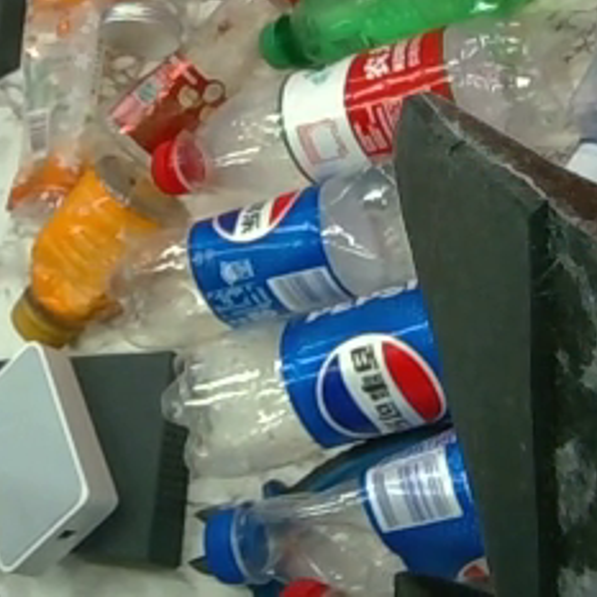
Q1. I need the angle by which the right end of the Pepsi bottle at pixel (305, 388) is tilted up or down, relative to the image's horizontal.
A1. 18° up

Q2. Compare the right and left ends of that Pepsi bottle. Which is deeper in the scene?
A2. Left

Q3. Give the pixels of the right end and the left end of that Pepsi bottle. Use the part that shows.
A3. (440, 345) and (170, 431)

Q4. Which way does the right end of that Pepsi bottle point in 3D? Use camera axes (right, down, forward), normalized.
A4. x=0.82, y=-0.31, z=-0.48

